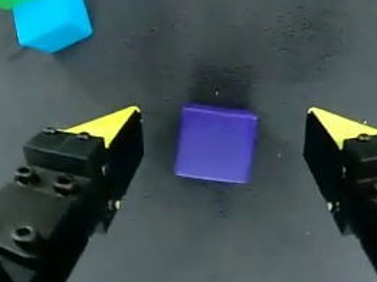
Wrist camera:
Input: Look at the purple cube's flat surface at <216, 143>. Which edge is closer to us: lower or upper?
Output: Upper
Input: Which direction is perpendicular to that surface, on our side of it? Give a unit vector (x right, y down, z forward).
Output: [-0.10, 0.16, -0.98]
